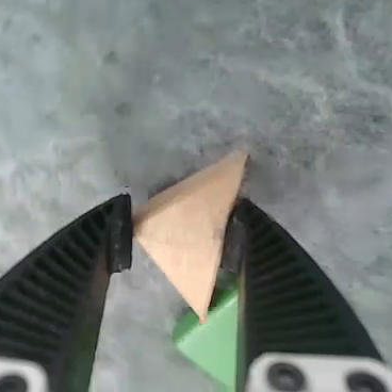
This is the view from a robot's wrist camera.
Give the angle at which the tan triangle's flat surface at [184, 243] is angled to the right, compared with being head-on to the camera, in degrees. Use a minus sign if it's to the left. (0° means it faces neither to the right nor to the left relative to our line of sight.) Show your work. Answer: Normal (right, down, forward): [0.04, 0.37, -0.93]
Result: 1
